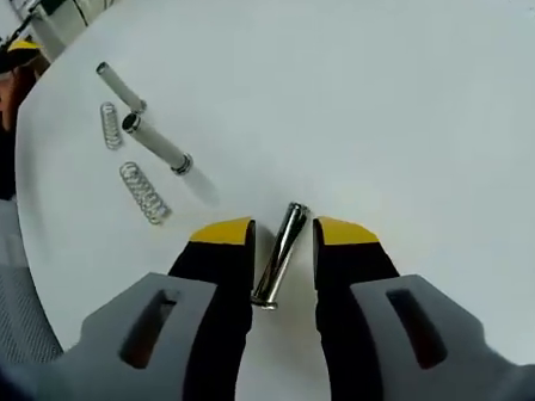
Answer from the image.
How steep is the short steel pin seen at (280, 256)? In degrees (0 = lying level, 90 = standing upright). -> 6 degrees
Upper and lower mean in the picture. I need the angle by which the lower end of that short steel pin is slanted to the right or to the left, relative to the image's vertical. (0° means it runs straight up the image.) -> left by 20 degrees
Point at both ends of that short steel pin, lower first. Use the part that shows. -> (260, 307) and (299, 203)
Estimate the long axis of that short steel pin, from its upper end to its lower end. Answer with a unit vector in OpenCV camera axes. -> (-0.35, 0.90, -0.27)
